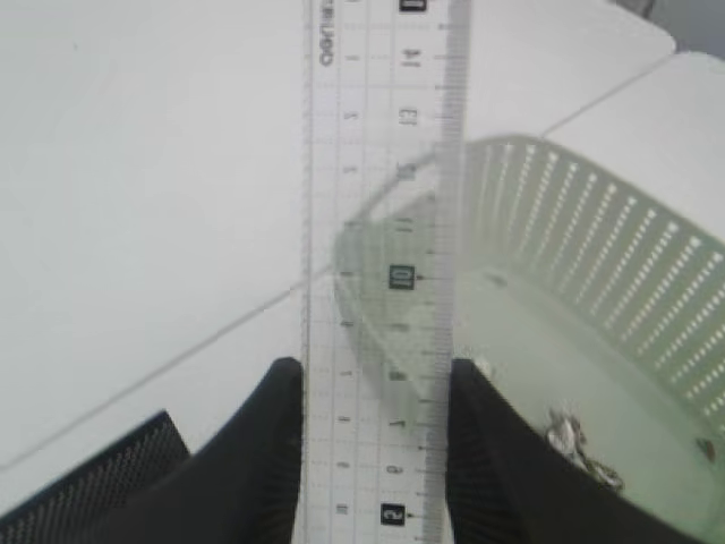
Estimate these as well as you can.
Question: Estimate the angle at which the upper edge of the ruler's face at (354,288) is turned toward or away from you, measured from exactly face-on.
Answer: 13° toward me

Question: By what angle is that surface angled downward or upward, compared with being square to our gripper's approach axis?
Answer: 12° upward

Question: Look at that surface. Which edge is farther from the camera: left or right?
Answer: the left edge

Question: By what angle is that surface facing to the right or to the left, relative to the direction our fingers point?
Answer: 7° to the left

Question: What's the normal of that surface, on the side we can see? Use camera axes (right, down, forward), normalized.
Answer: x=-0.12, y=0.19, z=-0.97

